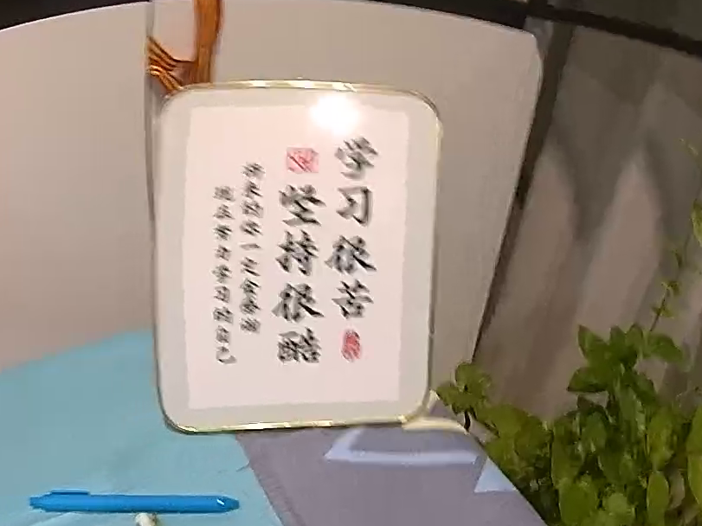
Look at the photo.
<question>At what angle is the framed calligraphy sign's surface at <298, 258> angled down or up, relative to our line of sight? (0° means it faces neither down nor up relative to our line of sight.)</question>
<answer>up by 1°</answer>
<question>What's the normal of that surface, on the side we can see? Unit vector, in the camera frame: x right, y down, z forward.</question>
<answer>(0.16, 0.00, -0.99)</answer>
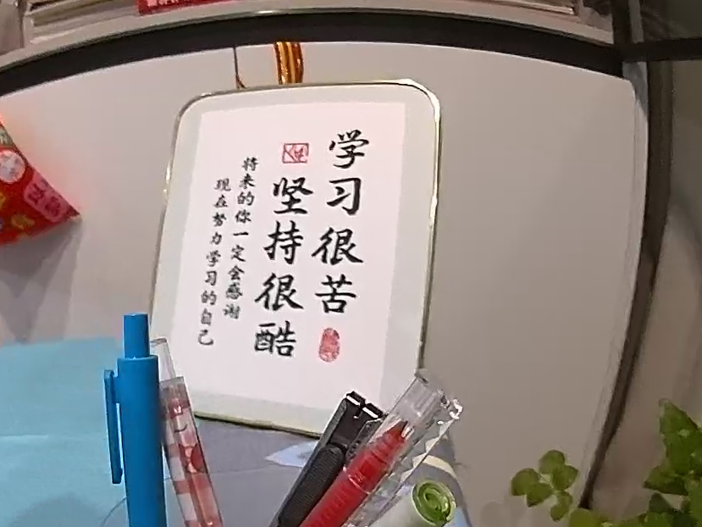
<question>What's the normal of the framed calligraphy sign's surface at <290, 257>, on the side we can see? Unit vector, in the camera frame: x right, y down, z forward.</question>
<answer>(-0.22, -0.21, -0.95)</answer>
